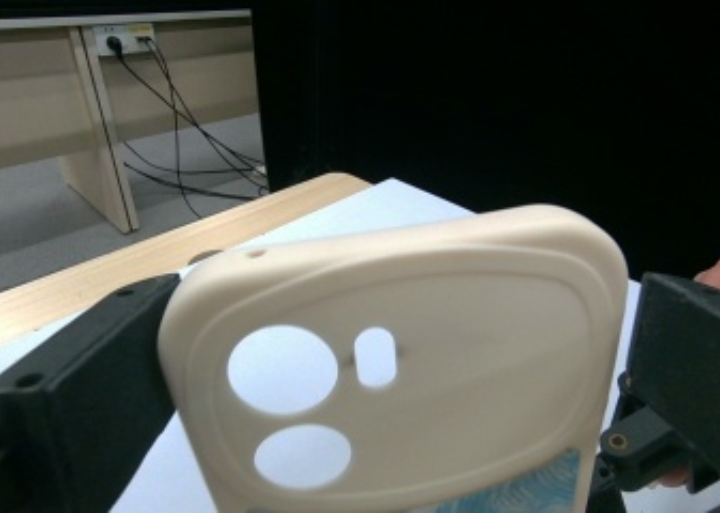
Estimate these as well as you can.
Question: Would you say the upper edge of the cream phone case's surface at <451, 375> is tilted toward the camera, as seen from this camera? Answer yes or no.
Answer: Yes.

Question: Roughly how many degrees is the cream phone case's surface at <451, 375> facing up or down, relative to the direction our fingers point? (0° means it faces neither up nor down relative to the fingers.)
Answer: Down by 6 degrees.

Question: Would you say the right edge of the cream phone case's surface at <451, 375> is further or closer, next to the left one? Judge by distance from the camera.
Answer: Further.

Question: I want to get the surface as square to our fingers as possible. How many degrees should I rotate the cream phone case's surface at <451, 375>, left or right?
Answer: Turn it left by 6 degrees.

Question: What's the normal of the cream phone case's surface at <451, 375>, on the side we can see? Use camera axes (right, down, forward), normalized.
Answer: (0.09, 0.39, -0.92)

